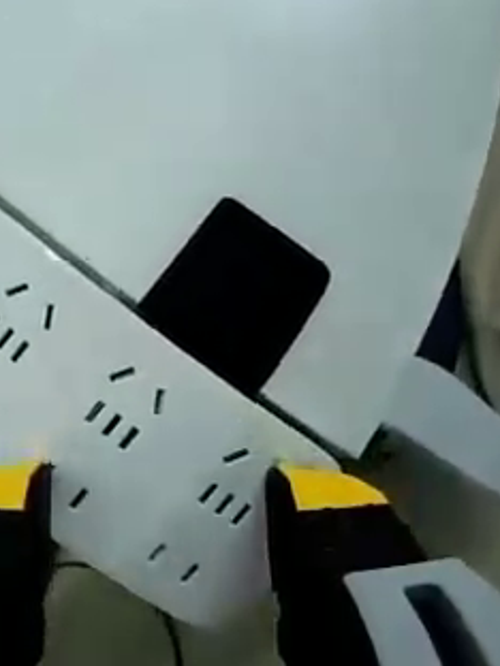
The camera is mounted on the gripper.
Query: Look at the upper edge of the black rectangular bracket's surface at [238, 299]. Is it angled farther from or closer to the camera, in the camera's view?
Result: farther
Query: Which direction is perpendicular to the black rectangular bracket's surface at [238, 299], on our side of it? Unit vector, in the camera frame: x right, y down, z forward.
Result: x=0.25, y=-0.15, z=-0.96
